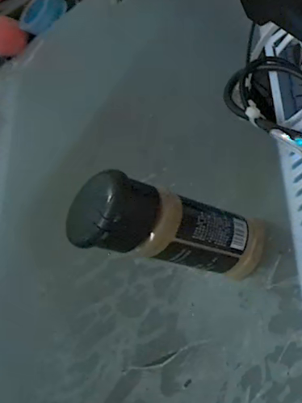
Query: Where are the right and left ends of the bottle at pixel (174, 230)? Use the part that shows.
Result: (262, 255) and (73, 201)
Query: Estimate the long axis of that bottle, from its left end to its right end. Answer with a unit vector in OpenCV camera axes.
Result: [0.80, 0.33, 0.50]
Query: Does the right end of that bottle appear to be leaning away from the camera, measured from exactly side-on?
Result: yes
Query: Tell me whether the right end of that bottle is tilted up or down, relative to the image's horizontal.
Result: down
